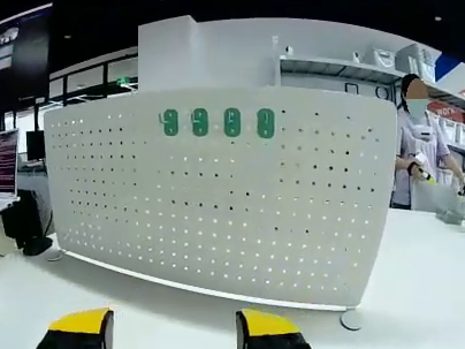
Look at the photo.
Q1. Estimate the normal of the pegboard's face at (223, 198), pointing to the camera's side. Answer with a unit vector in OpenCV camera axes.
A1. x=-0.18, y=0.16, z=-0.97

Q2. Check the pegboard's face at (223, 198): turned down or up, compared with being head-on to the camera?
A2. down

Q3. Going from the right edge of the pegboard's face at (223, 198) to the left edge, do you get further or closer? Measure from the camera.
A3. further

